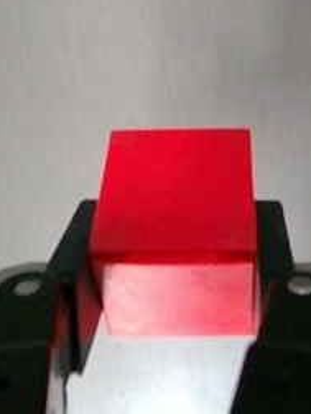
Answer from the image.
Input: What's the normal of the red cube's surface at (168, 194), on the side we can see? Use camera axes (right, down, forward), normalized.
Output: x=-0.07, y=-0.64, z=-0.77
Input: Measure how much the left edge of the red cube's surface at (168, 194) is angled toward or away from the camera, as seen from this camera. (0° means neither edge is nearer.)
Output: 4° away from the camera
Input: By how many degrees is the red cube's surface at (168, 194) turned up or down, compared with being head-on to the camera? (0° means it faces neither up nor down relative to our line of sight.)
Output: 41° up
